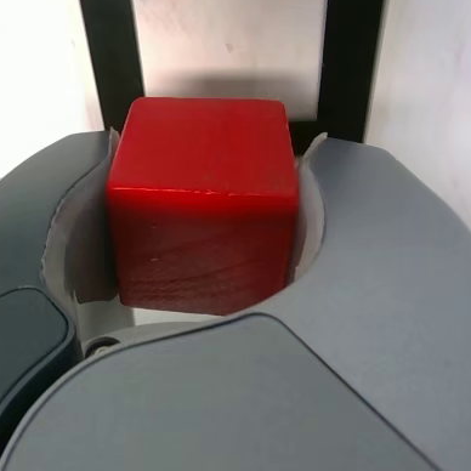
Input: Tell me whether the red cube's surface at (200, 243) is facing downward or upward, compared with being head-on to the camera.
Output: Downward
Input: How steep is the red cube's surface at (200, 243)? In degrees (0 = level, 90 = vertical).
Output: 4 degrees
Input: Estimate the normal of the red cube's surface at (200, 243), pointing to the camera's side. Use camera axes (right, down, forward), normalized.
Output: (-0.02, 0.70, -0.72)
